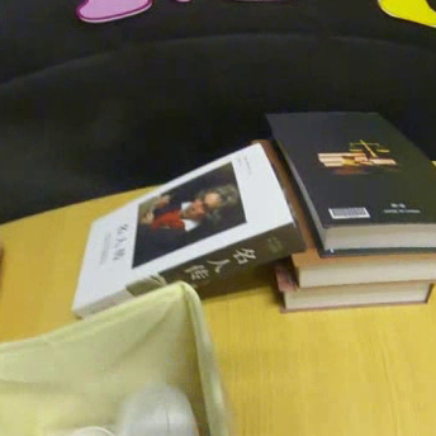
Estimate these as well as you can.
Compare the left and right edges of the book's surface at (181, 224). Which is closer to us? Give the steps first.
Normal (right, down, forward): x=-0.51, y=-0.66, z=-0.55
Result: right

